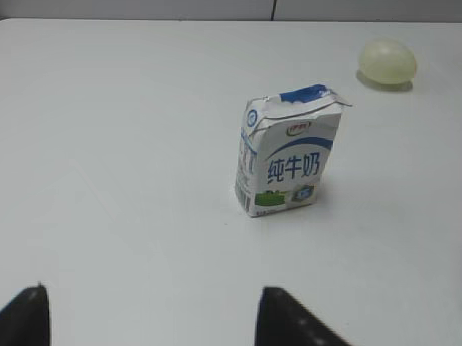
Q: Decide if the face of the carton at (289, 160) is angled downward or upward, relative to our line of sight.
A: Down.
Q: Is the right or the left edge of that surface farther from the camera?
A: Right.
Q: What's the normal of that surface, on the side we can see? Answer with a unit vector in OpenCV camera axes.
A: x=0.35, y=0.64, z=-0.69
